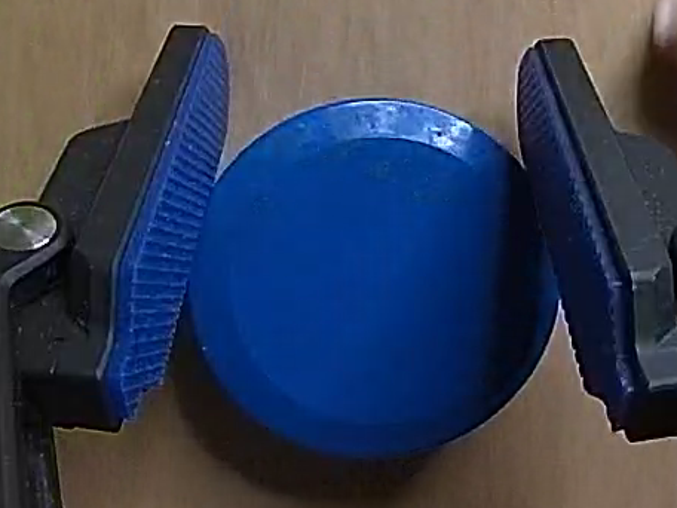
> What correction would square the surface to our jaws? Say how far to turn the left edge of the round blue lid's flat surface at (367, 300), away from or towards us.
turn it away from us by 4°
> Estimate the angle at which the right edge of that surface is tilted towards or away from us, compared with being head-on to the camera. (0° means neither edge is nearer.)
away from us by 5°
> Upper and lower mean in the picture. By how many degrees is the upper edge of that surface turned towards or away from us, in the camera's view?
towards us by 7°
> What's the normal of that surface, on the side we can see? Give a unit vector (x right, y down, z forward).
(0.05, 0.07, -1.00)
